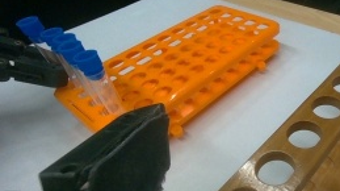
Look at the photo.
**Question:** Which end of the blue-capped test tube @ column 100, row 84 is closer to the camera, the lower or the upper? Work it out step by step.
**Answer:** Ends: lower column 117, row 114; upper column 82, row 51
Axis, upper to lower (right, down, forward): (0.20, 0.67, 0.71)
Result: the upper end

